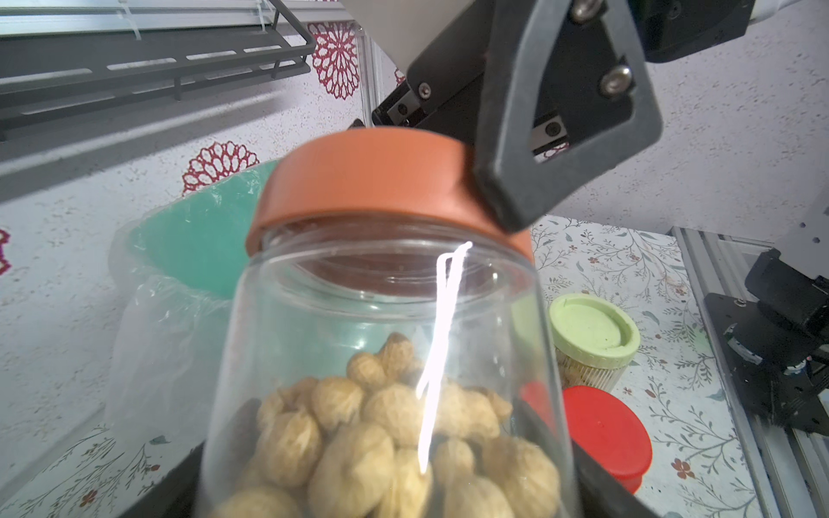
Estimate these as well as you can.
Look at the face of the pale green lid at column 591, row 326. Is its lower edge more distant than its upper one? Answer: no
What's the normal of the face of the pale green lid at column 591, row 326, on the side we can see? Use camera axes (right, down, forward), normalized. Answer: [-0.01, -0.78, -0.63]
